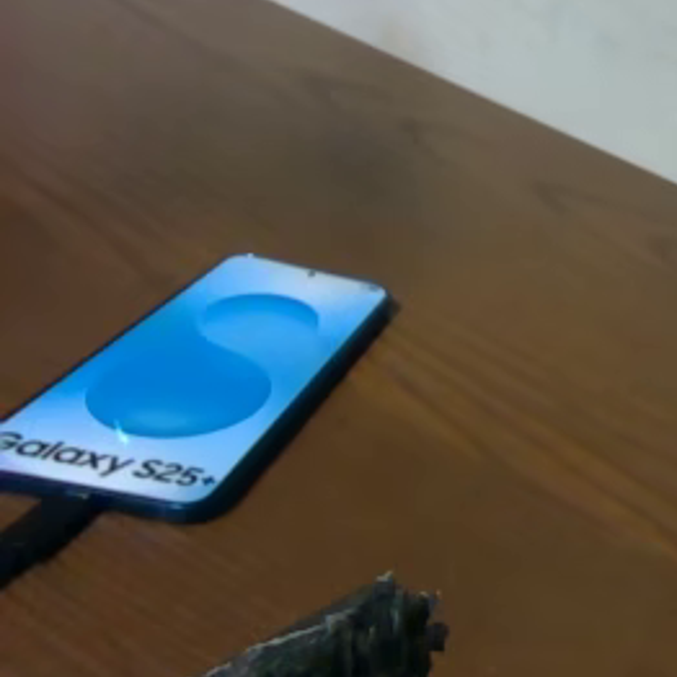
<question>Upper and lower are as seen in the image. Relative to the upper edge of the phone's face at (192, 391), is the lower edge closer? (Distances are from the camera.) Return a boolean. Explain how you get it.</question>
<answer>Normal (right, down, forward): (0.02, -0.83, -0.56)
Result: true</answer>
